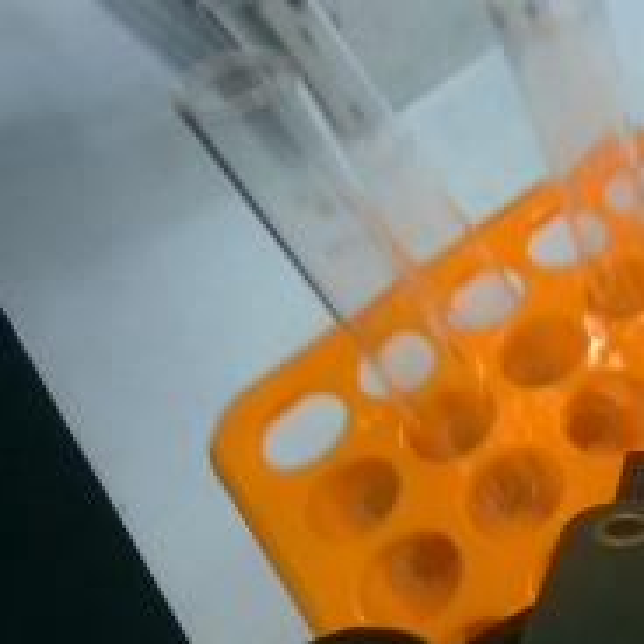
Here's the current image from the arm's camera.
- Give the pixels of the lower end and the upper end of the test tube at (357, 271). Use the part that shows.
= (475, 445) and (213, 57)
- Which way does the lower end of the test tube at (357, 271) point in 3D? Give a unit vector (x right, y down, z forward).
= (0.46, 0.68, 0.58)
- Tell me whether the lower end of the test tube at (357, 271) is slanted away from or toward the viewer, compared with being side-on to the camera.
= away from the viewer
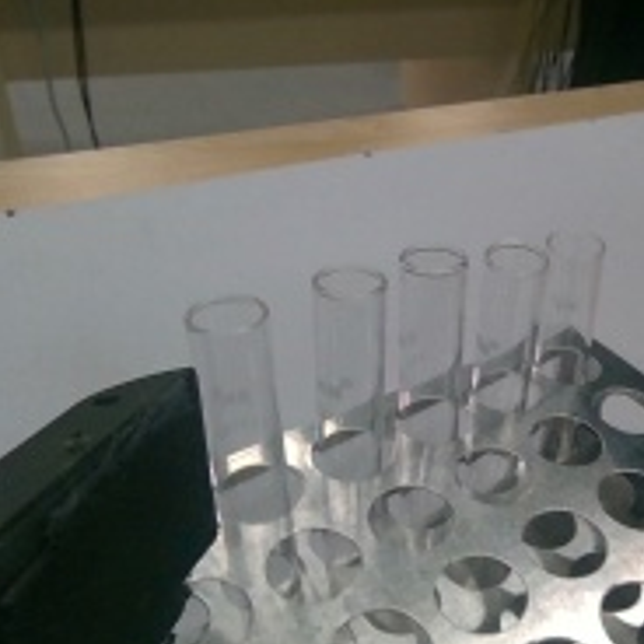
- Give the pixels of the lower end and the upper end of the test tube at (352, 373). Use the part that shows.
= (351, 478) and (354, 268)
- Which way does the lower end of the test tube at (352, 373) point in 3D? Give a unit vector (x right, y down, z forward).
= (0.00, 0.86, 0.51)
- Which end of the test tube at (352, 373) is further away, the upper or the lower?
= the lower end
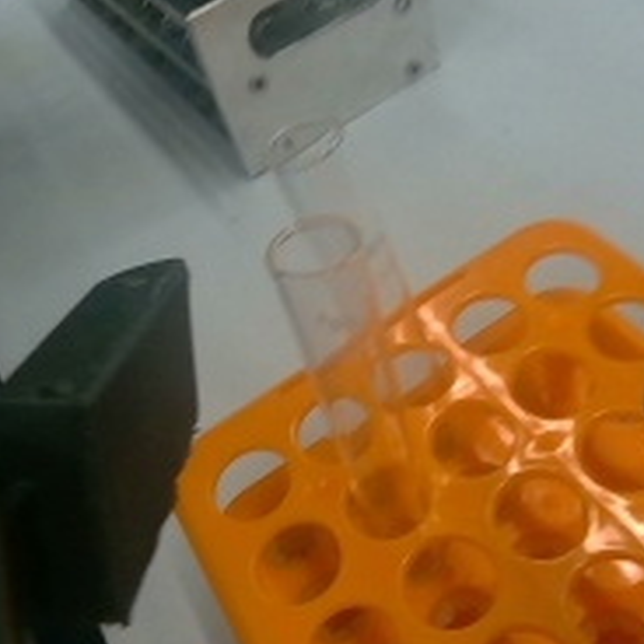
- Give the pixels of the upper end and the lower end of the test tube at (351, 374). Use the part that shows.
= (306, 216) and (397, 535)
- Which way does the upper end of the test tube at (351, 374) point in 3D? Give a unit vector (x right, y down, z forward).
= (-0.21, -0.70, -0.68)
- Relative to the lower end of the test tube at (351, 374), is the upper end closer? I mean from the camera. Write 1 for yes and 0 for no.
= 1
